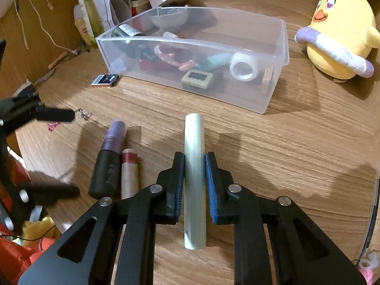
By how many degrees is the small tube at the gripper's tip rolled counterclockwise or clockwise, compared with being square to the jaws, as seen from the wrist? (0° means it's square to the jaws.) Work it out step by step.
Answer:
Ends: upper column 193, row 113; lower column 195, row 249
Axis, lower to upper (right, down, forward): [-0.01, -0.96, 0.27]
Fingers: [0.01, -0.40, 0.92]
Result: Counterclockwise by 1°.
